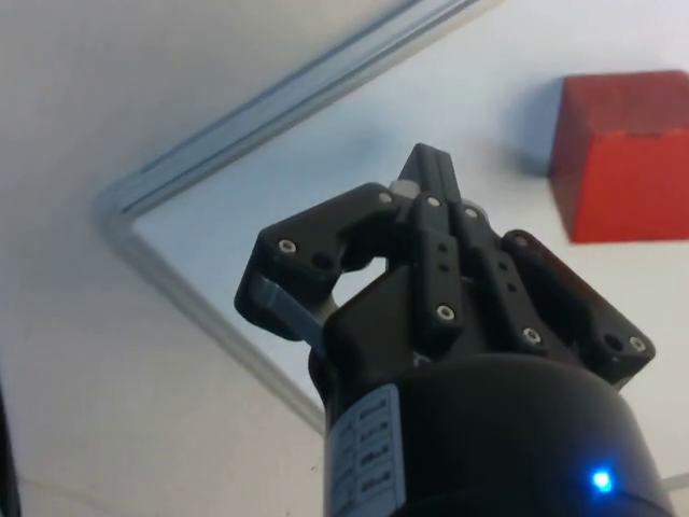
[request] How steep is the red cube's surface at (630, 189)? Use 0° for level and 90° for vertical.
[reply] 3°.
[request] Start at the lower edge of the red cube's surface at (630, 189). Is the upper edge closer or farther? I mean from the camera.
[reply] Closer.
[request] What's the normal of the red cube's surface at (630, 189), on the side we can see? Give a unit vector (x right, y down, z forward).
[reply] [-0.11, 0.65, -0.75]
